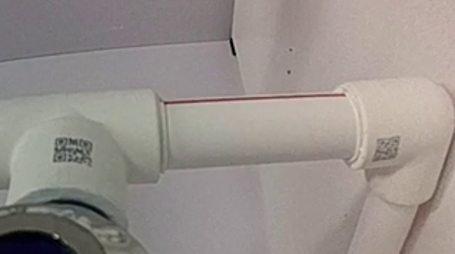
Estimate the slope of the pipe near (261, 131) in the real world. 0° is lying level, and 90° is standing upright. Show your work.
Ends: right (357, 125); left (164, 138)
Axis, left to right (right, down, forward): x=0.97, y=-0.07, z=0.25
Up: x=-0.98, y=0.04, z=-0.18
Result: 86°

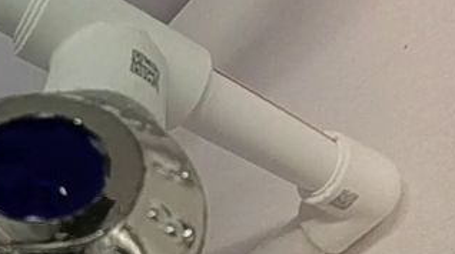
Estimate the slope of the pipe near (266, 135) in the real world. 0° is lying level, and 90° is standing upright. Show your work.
Ends: right (332, 175); left (200, 96)
Axis, left to right (right, down, forward): x=0.73, y=0.42, z=0.54
Up: x=-0.79, y=-0.39, z=-0.47
Result: 85°

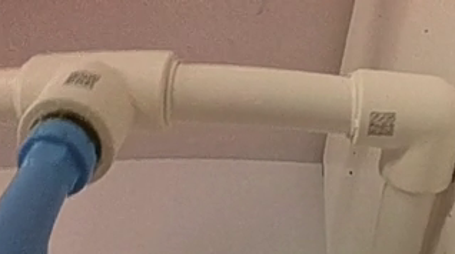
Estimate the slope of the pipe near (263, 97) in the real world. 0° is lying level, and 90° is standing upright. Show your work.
Ends: right (355, 105); left (170, 94)
Axis, left to right (right, down, forward): x=1.00, y=0.06, z=0.04
Up: x=-1.00, y=-0.03, z=0.09
Result: 82°

